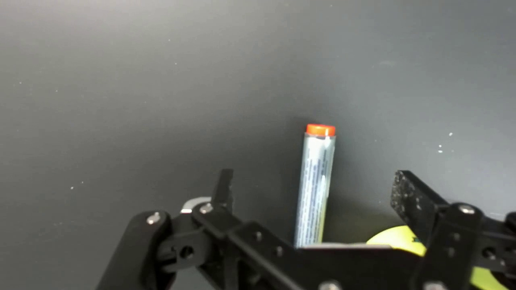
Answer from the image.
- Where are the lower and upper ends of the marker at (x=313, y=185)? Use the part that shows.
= (x=306, y=249) and (x=320, y=124)
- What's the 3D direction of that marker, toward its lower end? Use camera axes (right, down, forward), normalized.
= (-0.07, 0.98, 0.17)
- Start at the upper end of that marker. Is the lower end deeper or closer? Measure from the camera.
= deeper
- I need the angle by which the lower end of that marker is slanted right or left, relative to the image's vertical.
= 6 deg left
